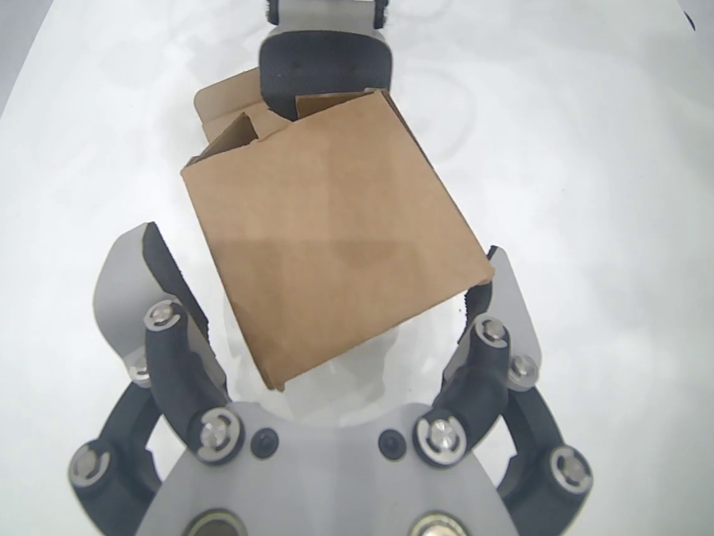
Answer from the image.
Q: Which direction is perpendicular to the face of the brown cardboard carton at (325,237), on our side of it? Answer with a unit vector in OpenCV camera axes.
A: (0.09, -0.17, -0.98)
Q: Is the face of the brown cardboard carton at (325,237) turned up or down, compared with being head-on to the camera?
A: Up.
